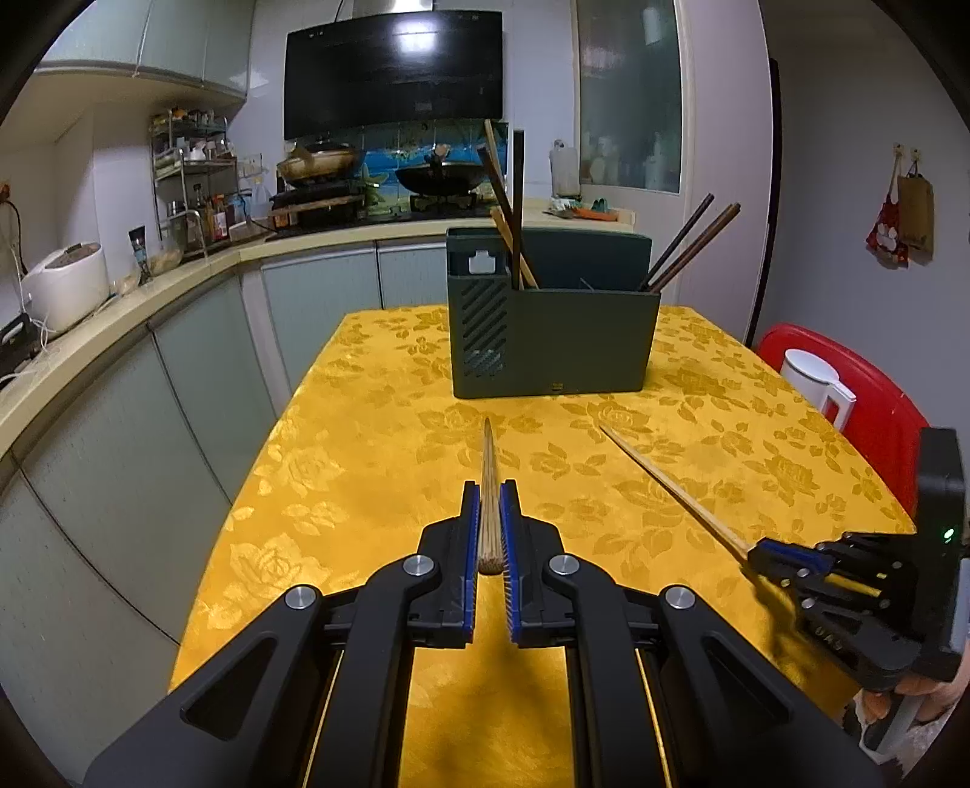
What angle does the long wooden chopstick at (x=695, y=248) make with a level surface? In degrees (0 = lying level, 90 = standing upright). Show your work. Ends: upper (x=739, y=204); lower (x=650, y=293)
Axis, lower to upper (right, down, forward): (0.58, -0.61, -0.55)
Up: (0.00, -0.85, -0.53)
Result: 53°.
